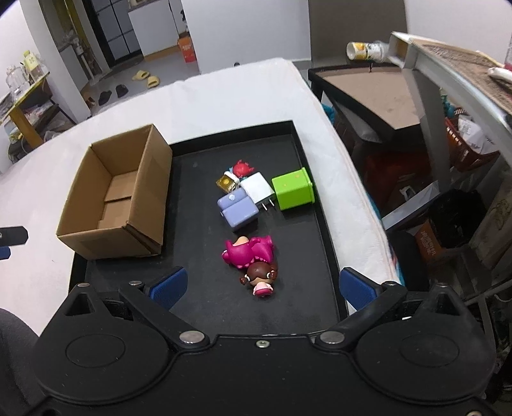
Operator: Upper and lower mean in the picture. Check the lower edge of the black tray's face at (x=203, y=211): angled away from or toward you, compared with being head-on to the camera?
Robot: toward me
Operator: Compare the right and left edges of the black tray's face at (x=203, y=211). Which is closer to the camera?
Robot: the right edge
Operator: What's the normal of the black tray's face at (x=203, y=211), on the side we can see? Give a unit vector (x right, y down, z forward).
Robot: [-0.13, -0.52, -0.84]
